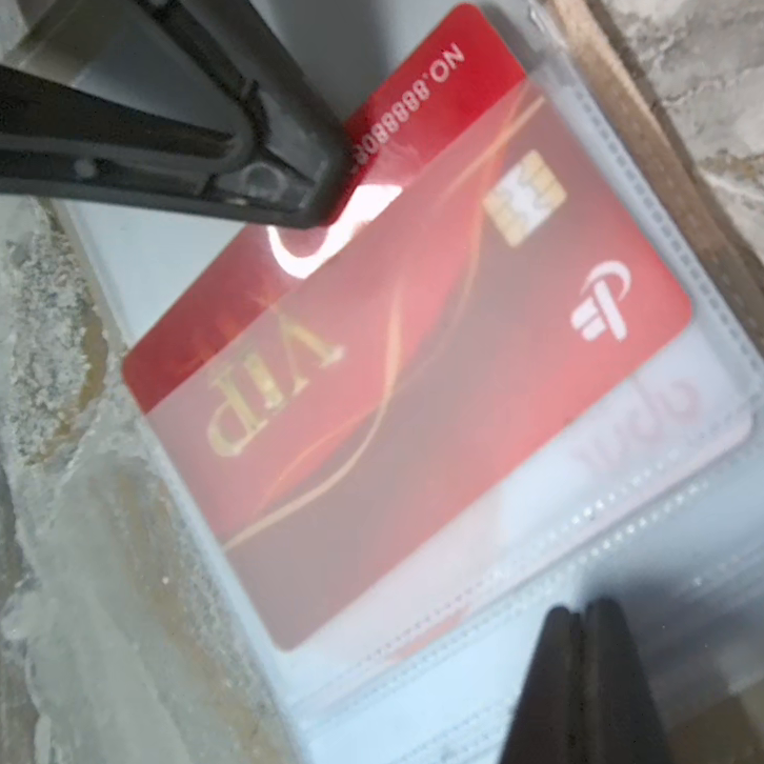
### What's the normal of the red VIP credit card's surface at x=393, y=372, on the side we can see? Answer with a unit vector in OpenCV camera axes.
x=-0.55, y=0.16, z=-0.82

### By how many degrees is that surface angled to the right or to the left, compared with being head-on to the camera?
33 degrees left.

